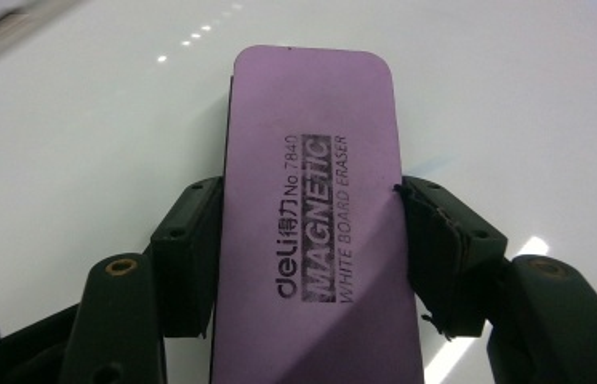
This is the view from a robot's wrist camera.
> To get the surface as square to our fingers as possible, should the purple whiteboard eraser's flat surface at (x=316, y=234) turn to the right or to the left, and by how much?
Turn it 4° to the left
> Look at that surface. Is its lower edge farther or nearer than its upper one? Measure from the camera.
Nearer
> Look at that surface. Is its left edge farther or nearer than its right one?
Nearer
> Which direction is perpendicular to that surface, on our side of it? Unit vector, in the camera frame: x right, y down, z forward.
[0.11, -0.34, -0.93]
